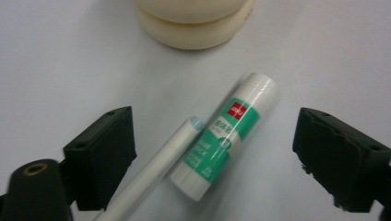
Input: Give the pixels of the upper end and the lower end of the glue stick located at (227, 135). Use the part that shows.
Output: (270, 78) and (183, 191)
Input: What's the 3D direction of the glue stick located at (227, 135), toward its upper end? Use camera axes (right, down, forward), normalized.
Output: [0.63, -0.75, 0.19]
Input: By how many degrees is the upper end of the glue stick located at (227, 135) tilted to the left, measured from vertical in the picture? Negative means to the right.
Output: -38
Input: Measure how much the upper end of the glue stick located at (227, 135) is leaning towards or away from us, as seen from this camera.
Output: Away by 13 degrees
